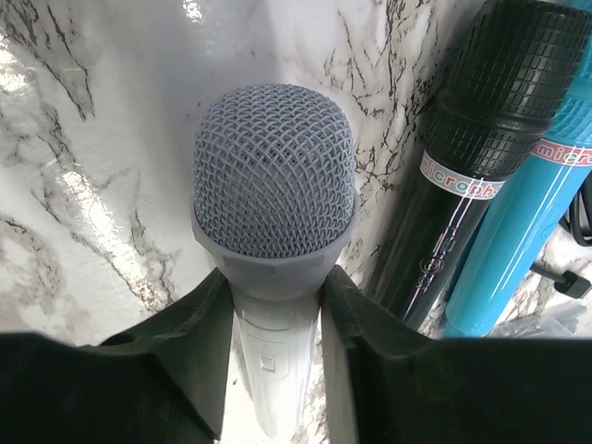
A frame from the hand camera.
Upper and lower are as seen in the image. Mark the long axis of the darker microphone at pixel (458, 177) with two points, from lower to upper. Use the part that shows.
(387, 314) and (549, 2)
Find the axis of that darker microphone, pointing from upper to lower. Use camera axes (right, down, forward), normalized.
x=-0.17, y=0.78, z=0.60
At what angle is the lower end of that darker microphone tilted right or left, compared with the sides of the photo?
28° left
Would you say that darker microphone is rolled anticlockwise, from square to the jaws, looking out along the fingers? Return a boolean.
false
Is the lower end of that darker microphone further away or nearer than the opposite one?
further away
